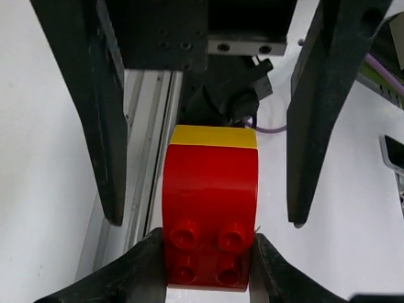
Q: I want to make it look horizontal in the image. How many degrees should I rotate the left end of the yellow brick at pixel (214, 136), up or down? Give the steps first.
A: Ends: left (170, 133); right (257, 139)
Result: Turn it 4° down
